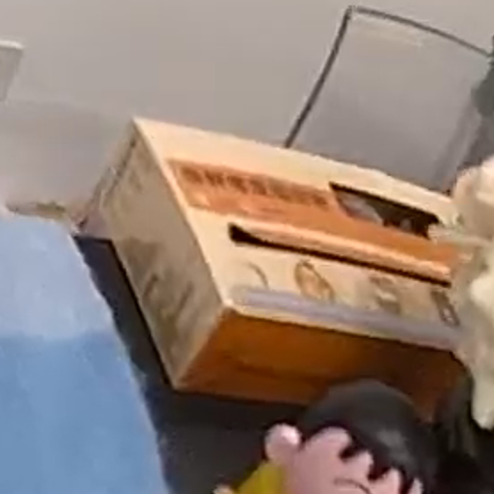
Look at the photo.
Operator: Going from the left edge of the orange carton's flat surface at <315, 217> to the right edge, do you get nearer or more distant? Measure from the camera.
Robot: more distant
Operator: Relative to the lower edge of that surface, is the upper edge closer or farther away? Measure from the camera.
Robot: farther away
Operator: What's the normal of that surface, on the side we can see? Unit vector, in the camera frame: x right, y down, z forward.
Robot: (0.47, -0.69, -0.56)
